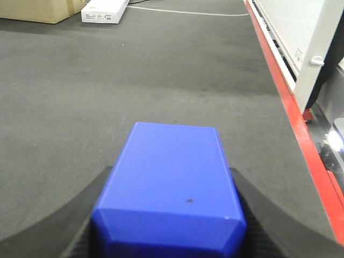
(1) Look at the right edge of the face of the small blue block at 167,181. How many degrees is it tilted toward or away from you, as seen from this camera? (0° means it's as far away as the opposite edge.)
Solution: 3 deg away
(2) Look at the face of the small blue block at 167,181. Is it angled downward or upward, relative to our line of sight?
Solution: Up
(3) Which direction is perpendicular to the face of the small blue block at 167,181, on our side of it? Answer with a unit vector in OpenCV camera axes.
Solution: [0.04, -0.90, -0.44]
